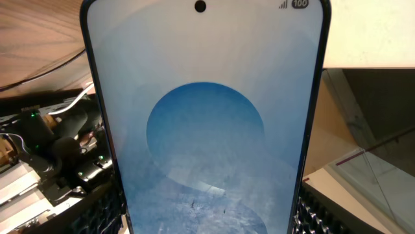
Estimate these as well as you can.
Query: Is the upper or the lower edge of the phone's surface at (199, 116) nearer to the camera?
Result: upper
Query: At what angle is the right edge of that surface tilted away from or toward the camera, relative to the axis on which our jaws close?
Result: toward by 3°
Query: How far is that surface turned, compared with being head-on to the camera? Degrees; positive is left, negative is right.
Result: 6
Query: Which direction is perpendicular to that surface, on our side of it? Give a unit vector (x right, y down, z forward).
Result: x=-0.06, y=0.36, z=-0.93
